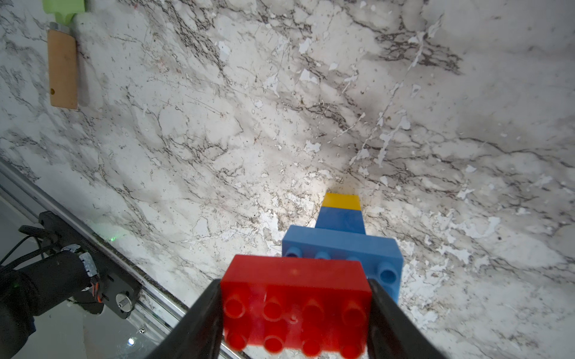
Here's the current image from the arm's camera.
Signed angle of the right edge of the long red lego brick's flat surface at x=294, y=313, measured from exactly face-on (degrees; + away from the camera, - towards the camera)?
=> -3
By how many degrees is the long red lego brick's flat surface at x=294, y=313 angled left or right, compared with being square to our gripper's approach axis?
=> 3° left
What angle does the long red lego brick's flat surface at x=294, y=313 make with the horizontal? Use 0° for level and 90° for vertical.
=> 14°
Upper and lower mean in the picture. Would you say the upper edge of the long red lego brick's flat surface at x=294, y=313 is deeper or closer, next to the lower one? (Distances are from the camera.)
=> closer
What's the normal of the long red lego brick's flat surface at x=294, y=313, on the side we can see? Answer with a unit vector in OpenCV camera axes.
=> x=-0.07, y=0.09, z=-0.99
